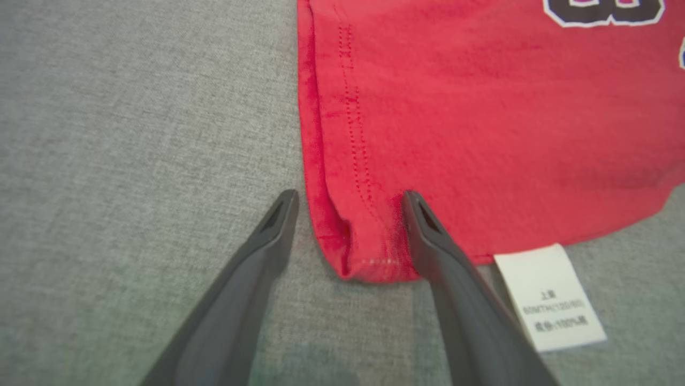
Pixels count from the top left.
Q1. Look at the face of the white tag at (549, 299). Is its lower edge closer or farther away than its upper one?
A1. closer

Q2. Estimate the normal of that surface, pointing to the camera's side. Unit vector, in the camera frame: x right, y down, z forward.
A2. x=-0.05, y=-0.58, z=-0.81

